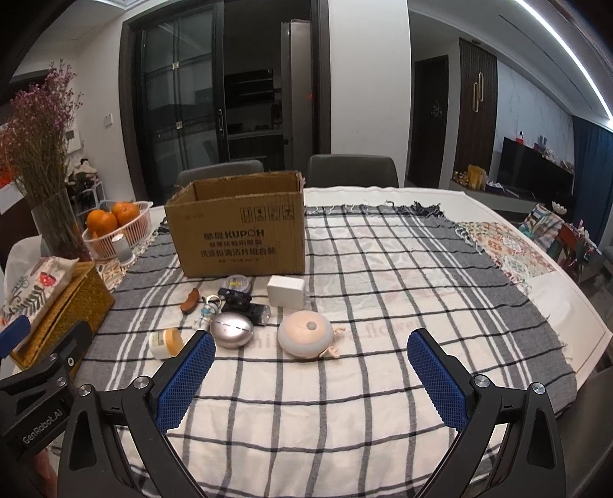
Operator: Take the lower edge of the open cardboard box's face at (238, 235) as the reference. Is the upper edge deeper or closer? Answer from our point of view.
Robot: Closer
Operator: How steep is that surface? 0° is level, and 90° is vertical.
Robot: 89°
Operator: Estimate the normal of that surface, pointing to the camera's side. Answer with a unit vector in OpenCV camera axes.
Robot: [0.03, 0.54, -0.84]
